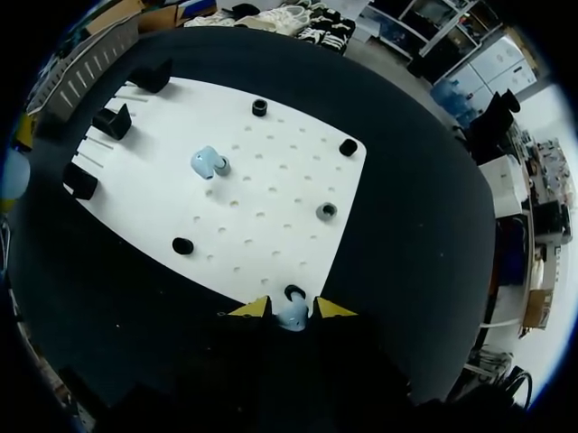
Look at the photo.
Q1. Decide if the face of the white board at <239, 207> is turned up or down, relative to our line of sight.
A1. up

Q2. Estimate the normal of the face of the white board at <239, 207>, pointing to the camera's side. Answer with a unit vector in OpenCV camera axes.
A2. (0.18, -0.17, -0.97)

